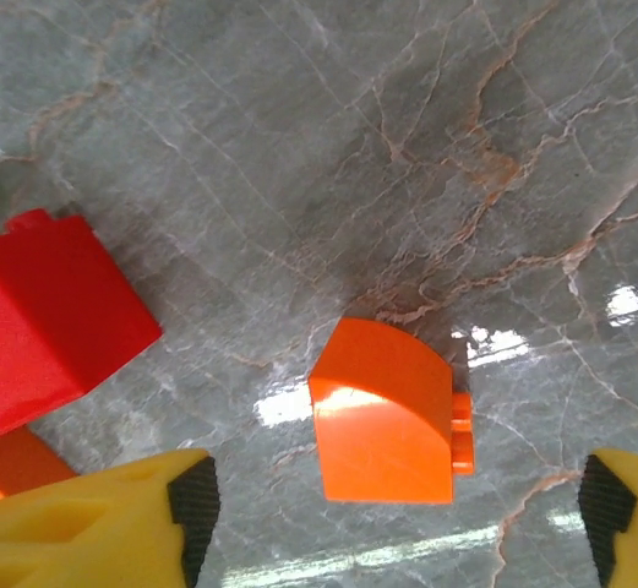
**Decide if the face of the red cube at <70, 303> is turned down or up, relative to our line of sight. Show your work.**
Normal (right, down, forward): (0.85, -0.33, -0.41)
Result: up

